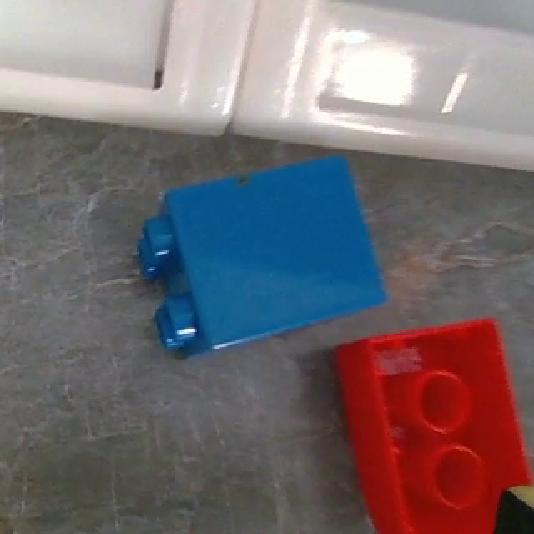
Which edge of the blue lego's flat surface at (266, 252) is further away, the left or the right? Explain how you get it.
Normal (right, down, forward): (0.25, -0.20, -0.95)
Result: the right edge

